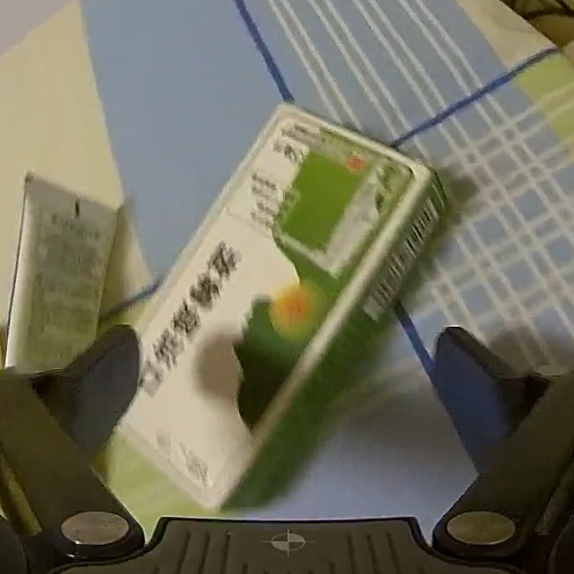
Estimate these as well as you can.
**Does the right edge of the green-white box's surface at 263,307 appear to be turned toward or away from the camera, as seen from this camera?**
Toward.

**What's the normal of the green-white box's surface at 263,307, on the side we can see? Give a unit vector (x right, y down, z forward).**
(-0.36, -0.25, -0.90)

